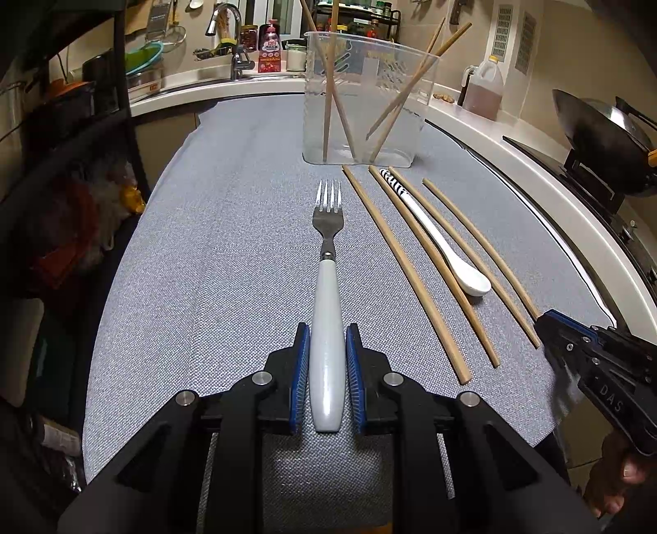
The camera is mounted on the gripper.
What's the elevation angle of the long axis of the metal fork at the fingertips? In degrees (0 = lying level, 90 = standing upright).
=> 5°
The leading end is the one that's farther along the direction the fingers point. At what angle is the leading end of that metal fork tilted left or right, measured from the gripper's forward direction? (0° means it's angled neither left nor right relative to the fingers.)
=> 0°
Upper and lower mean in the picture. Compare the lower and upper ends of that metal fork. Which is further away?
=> The upper end
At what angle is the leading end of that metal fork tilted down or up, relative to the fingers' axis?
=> 27° up
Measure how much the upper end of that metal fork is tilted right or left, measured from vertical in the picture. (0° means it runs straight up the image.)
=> 0°
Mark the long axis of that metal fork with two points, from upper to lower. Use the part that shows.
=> (327, 180) and (327, 431)
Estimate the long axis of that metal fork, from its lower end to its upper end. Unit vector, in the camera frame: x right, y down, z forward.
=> [0.00, -0.67, 0.74]
